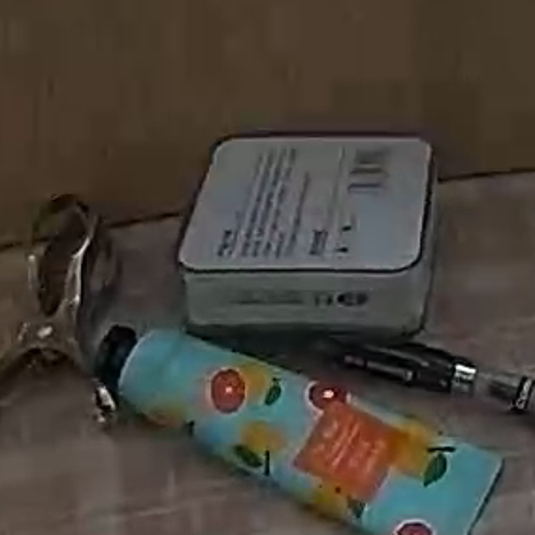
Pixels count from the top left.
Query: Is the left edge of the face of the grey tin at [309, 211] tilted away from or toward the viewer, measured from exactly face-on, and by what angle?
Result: away from the viewer by 6°
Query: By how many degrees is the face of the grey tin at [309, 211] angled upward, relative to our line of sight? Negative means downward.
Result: 53
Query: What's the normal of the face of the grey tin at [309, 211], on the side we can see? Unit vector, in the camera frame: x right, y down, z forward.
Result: [-0.09, -0.77, -0.63]
